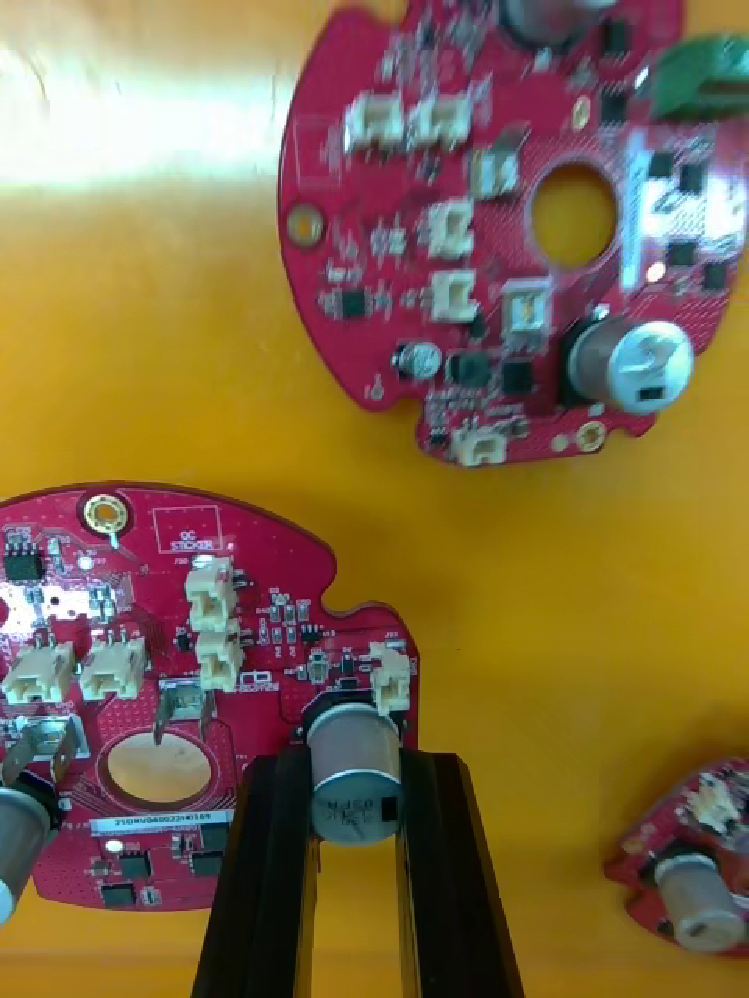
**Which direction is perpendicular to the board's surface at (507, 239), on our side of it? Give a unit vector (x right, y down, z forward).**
(0.22, 0.29, -0.93)

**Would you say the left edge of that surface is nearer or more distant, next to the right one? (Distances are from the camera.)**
Nearer

